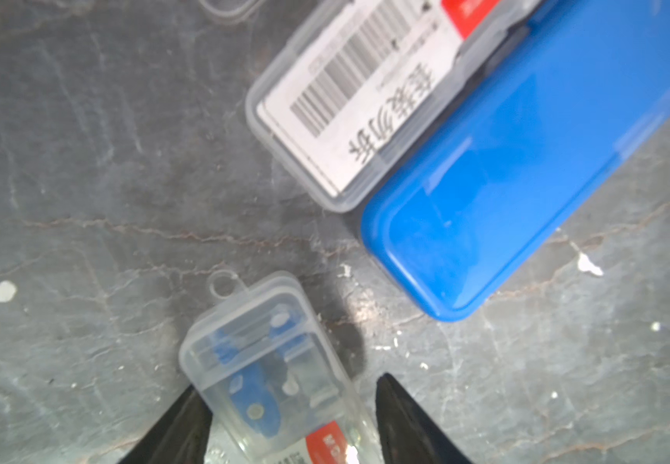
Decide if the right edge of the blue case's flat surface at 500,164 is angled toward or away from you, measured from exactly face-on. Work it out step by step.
Normal (right, down, forward): (0.27, 0.18, -0.94)
Result: away
